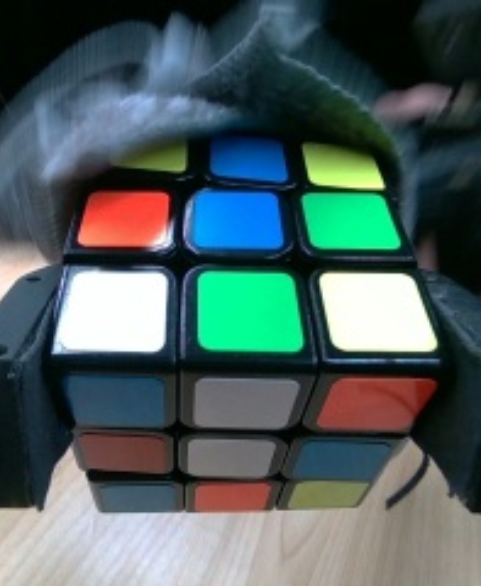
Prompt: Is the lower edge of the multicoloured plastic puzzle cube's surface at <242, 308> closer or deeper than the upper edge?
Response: closer

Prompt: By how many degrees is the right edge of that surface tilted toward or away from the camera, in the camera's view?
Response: 8 degrees away from the camera

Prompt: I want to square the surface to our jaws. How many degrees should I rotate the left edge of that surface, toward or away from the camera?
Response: 0 degrees

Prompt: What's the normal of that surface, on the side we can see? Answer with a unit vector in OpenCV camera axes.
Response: x=0.10, y=-0.60, z=-0.79

